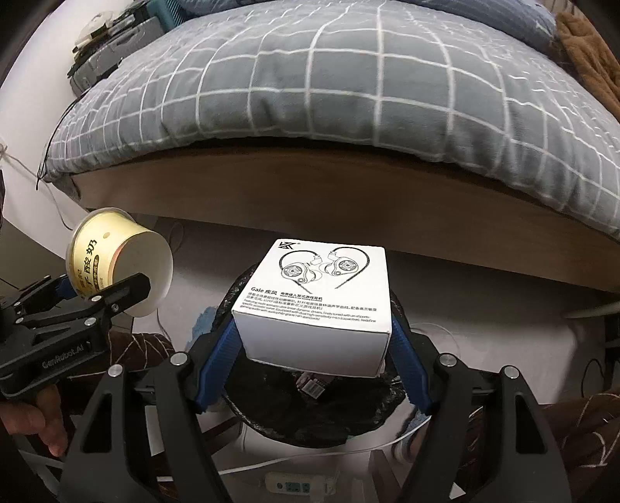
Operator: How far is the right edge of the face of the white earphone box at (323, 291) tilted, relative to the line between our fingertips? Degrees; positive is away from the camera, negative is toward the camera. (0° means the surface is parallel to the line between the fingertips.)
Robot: 0
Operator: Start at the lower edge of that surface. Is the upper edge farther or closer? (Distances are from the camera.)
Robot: farther
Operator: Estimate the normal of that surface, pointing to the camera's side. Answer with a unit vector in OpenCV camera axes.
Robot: [-0.01, -0.84, -0.55]
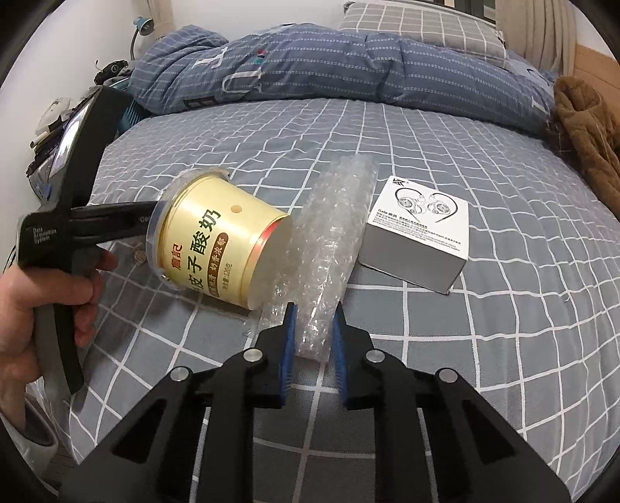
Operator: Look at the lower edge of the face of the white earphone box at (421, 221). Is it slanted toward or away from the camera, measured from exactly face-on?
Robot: toward the camera
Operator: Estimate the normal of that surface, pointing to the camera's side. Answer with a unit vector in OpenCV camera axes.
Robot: [-0.02, -0.65, -0.76]
